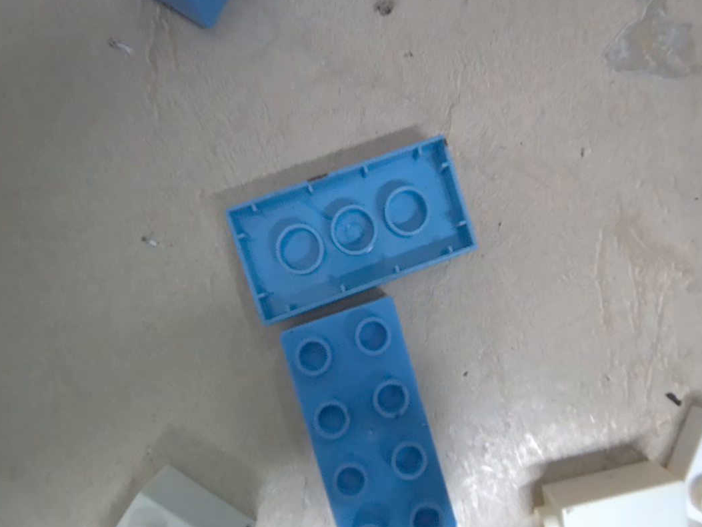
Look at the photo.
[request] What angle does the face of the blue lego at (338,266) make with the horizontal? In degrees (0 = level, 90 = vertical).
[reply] 3 deg.
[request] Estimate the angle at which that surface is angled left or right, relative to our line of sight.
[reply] Left by 3 deg.
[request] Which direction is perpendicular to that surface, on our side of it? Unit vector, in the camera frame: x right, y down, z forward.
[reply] [-0.03, 0.02, -1.00]
